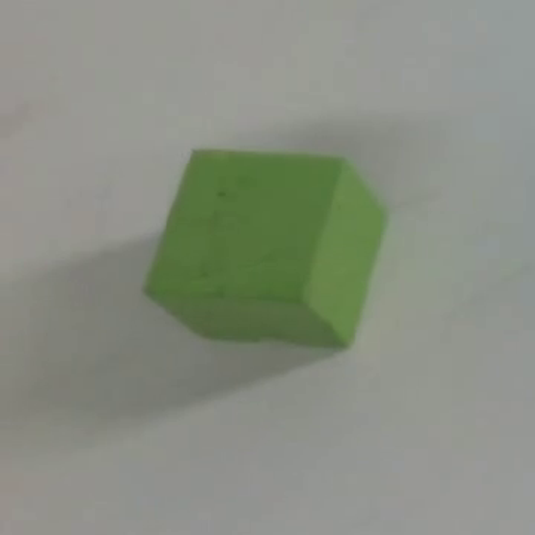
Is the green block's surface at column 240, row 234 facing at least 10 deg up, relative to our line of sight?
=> yep
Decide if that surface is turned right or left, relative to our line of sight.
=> left
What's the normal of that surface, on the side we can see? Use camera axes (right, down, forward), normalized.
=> x=-0.32, y=-0.38, z=-0.87
